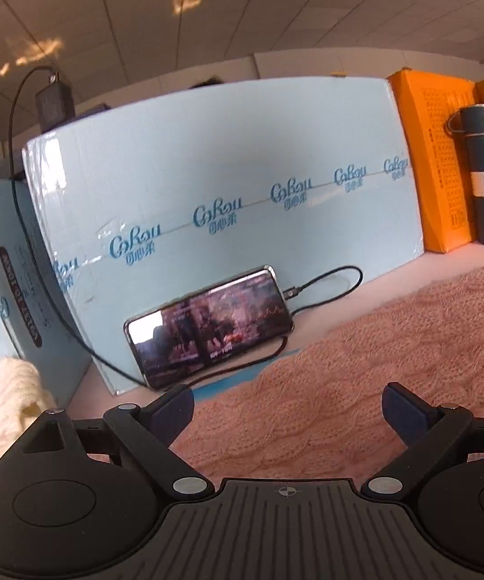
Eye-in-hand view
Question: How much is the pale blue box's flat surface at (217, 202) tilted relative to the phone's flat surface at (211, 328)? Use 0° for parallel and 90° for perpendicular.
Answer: 18 deg

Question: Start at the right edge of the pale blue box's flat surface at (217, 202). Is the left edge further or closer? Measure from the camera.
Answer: closer

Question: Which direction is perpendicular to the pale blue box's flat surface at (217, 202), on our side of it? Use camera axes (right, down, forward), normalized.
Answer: x=0.35, y=0.15, z=-0.93

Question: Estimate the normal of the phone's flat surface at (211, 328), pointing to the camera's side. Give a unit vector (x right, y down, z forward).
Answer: x=0.19, y=-0.13, z=-0.97

